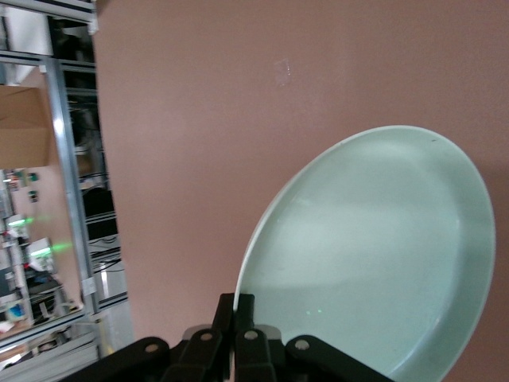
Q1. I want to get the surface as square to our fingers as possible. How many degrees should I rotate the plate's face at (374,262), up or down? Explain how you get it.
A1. Normal (right, down, forward): x=0.23, y=0.20, z=-0.95
Fingers: x=0.01, y=-0.08, z=1.00
Result: turn it up by 8 degrees

